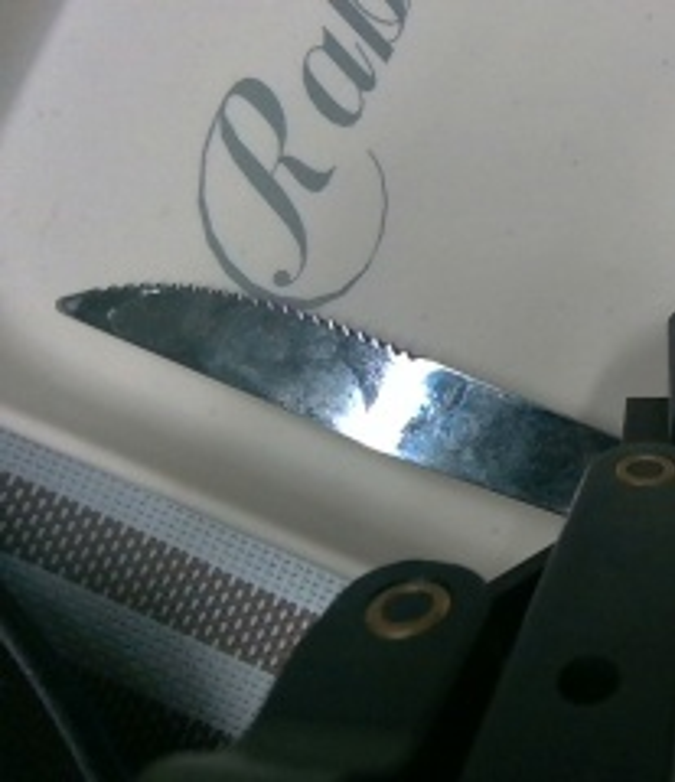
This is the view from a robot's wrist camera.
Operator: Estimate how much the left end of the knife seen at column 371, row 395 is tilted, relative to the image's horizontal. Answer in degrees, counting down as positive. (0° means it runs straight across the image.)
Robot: -21
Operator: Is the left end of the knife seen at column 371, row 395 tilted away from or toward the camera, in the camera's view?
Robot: Away.
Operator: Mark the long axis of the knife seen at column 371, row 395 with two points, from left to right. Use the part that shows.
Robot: column 73, row 277 and column 599, row 484
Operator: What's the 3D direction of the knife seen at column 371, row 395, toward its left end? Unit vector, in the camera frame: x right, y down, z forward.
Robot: x=-0.84, y=-0.37, z=0.41
